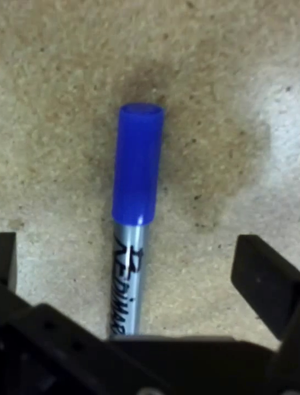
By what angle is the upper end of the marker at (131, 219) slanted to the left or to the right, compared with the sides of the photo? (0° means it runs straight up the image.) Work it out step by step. Ends: upper (140, 103); lower (122, 338)
Result: right by 4 deg
